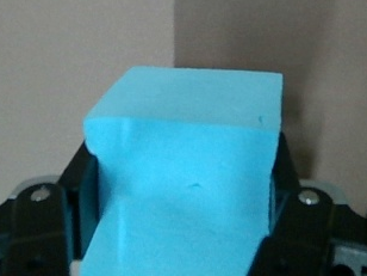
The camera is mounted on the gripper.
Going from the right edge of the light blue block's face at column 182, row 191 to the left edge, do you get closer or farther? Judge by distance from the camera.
farther

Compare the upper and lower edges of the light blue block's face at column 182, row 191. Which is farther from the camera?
the lower edge

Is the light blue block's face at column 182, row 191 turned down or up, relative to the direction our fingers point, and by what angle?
1° up

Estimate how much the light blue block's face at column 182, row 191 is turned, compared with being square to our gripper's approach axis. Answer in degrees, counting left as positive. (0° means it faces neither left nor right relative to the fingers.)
7

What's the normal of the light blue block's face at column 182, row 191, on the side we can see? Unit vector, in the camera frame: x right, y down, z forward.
[-0.18, 0.37, -0.91]

